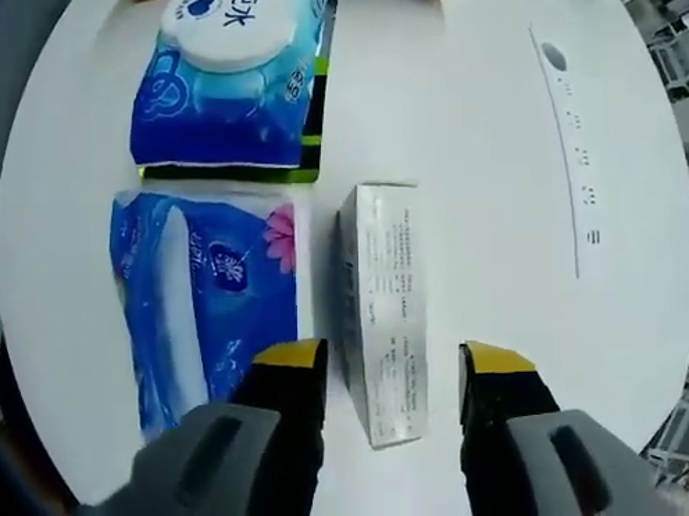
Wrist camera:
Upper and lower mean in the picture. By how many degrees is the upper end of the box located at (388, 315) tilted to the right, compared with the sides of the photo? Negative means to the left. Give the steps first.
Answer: Ends: upper (381, 182); lower (397, 446)
Result: -3
